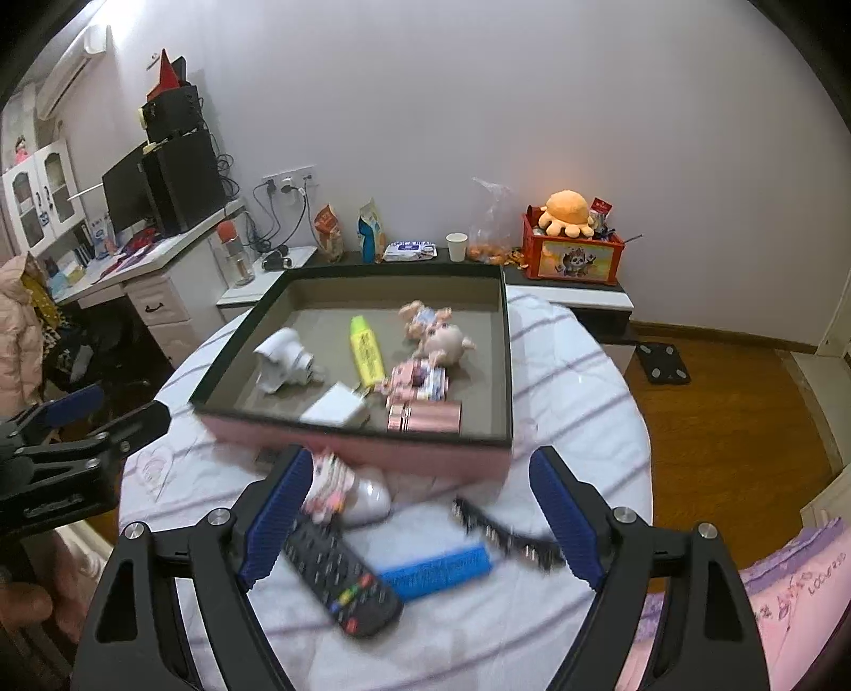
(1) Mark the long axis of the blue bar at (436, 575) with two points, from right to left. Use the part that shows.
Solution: (489, 556) and (382, 590)
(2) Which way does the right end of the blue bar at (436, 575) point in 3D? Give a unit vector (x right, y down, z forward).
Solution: (0.95, -0.25, 0.21)
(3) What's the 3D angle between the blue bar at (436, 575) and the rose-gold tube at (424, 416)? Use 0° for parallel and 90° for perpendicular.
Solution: 23°.
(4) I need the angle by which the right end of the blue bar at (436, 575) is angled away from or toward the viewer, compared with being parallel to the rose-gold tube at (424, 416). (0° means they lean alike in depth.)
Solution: Away by 4°.
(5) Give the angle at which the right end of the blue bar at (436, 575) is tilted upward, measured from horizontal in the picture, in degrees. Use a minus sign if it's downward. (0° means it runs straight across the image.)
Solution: 18
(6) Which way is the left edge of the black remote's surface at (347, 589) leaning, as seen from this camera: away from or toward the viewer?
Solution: Away.
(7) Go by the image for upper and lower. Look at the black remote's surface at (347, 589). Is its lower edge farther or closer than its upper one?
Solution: Closer.
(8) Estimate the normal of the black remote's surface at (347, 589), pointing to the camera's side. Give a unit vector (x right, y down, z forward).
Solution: (-0.16, -0.83, -0.53)
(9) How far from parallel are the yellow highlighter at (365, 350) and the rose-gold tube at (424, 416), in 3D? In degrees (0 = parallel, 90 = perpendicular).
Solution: 68°.
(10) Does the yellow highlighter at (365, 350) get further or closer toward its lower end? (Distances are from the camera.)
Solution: Closer.
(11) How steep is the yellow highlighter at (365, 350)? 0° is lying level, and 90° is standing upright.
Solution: 5°.
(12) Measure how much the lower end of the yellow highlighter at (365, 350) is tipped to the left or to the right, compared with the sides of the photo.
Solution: Right by 14°.
